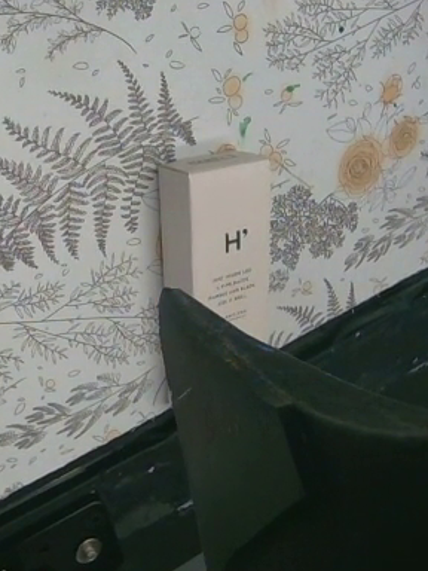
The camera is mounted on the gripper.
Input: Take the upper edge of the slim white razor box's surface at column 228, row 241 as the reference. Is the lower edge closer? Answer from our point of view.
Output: No
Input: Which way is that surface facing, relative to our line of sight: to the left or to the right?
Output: Right
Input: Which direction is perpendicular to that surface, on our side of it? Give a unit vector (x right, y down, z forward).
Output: [0.58, 0.33, -0.74]
